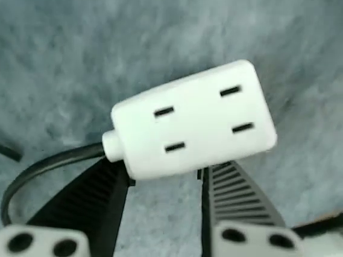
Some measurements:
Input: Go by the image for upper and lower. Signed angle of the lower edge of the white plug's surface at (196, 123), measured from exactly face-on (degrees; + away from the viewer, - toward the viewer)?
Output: 15
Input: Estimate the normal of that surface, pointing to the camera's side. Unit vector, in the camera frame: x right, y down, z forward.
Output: x=-0.01, y=0.27, z=-0.96
